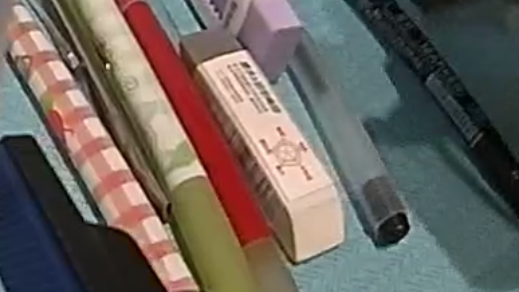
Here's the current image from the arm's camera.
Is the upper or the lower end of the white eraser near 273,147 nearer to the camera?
the lower end

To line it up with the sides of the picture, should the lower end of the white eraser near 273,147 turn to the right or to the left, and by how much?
turn it 29° to the left

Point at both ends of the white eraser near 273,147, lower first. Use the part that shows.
328,252 and 212,43

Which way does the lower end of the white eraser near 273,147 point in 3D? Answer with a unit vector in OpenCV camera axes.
x=0.48, y=0.79, z=-0.38

